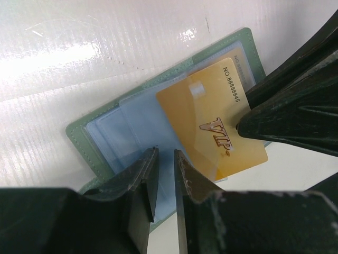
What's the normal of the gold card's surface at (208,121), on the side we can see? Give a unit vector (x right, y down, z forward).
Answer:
x=-0.07, y=0.32, z=-0.94
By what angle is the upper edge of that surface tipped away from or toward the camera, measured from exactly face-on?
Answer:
18 deg toward
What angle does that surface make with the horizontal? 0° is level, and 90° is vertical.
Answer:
26 deg
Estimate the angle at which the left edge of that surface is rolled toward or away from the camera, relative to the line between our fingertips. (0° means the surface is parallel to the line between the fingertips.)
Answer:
2 deg away
